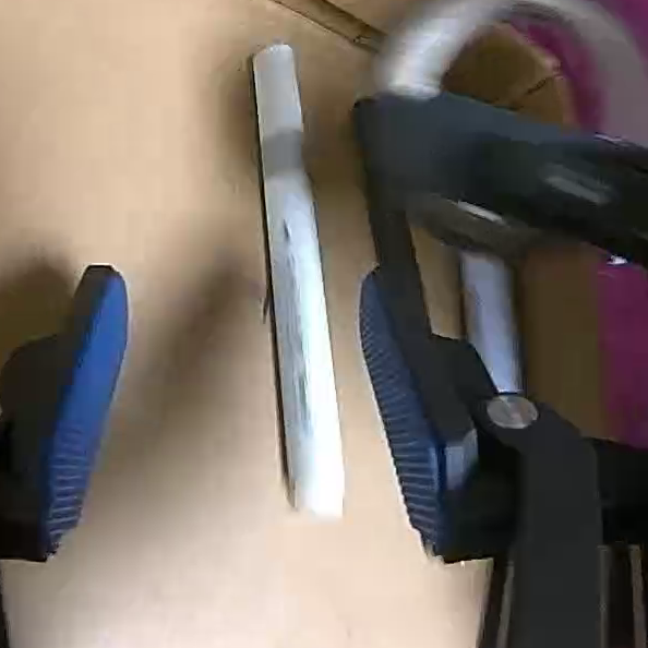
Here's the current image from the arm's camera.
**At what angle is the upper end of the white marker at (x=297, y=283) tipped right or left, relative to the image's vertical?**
6° left.

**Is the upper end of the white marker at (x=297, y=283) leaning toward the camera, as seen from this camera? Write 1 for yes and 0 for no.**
0

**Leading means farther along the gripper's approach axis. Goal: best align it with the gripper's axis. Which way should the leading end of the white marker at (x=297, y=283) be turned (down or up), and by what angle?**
Turn it 46° down.

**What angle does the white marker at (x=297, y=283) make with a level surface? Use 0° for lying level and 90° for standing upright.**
1°.

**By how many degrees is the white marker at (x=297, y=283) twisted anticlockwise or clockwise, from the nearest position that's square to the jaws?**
5° anticlockwise.

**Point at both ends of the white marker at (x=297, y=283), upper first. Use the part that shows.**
(x=272, y=45) and (x=319, y=519)

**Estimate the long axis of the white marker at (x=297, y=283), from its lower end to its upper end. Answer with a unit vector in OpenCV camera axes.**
x=-0.11, y=-0.98, z=0.17

